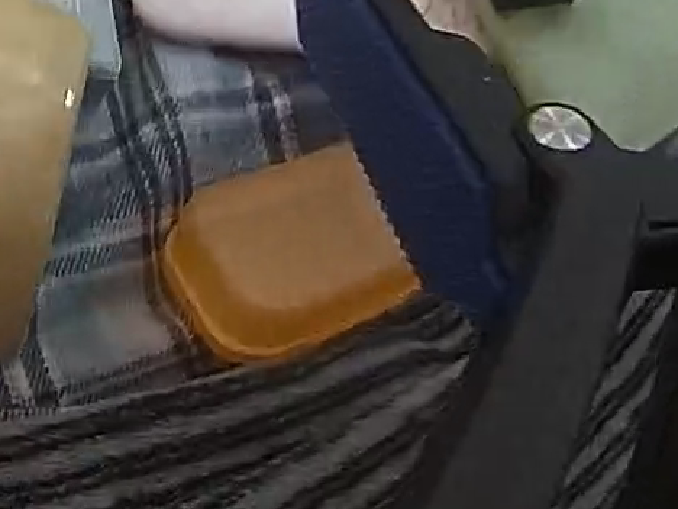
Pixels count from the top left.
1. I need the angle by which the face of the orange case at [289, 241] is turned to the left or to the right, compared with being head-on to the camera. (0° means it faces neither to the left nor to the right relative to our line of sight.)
23 degrees right
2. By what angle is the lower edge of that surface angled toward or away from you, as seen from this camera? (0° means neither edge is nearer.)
35 degrees toward
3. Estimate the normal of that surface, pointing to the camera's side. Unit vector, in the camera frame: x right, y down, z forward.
(0.37, -0.53, -0.77)
